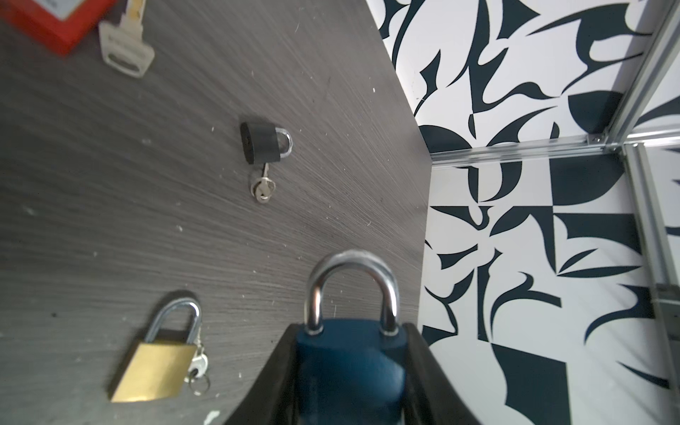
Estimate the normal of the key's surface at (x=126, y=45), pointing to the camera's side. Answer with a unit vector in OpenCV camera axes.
(0.82, 0.01, -0.57)

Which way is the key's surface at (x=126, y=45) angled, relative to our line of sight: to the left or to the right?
right

